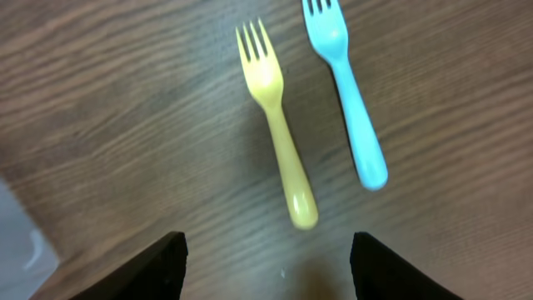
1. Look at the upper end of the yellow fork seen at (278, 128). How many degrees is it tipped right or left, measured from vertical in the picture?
Left by 16°.
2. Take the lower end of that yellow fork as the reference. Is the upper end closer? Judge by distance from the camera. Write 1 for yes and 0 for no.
1
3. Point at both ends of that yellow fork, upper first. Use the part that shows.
(248, 23) and (308, 229)
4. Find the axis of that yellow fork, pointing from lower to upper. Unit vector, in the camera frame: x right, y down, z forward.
x=-0.29, y=-0.93, z=-0.25
